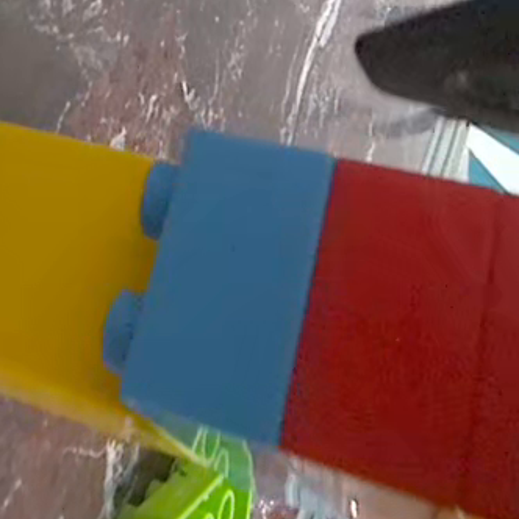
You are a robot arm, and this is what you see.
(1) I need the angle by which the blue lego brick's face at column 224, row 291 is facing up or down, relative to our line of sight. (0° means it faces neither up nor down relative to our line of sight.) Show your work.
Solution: Normal (right, down, forward): (-0.20, -0.25, -0.95)
Result: Up by 13°
